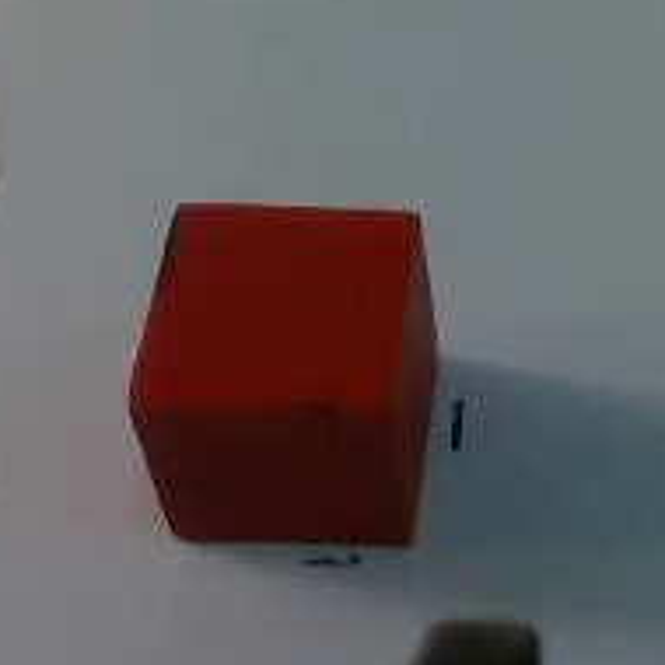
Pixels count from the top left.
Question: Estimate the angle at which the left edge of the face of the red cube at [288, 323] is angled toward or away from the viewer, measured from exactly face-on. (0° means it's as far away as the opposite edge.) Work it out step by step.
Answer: Normal (right, down, forward): [-0.12, -0.59, -0.80]
Result: Away from the viewer by 10 degrees

